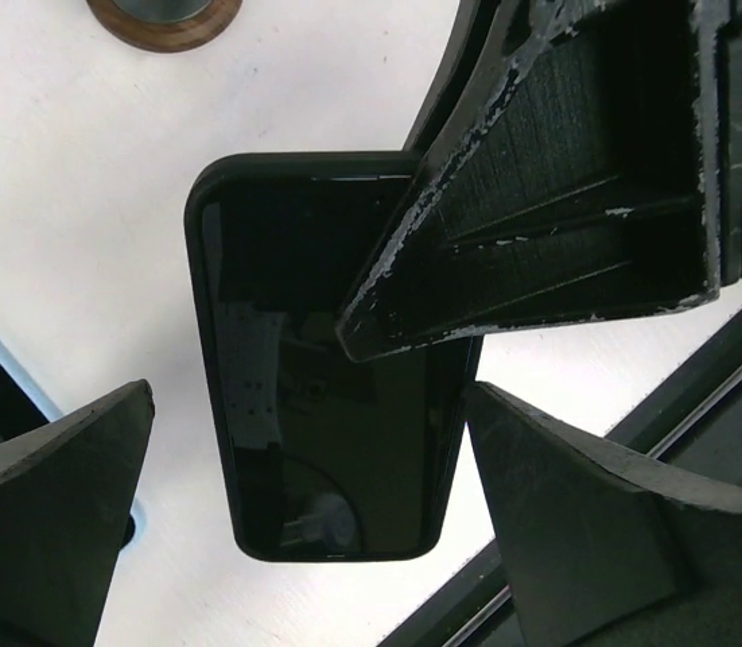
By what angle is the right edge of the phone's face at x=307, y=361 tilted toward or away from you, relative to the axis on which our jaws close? 0 degrees
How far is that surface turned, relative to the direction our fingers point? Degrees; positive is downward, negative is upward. -18
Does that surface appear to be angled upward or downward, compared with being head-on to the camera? down
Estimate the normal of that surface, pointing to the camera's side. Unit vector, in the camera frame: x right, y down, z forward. x=0.09, y=0.52, z=-0.85
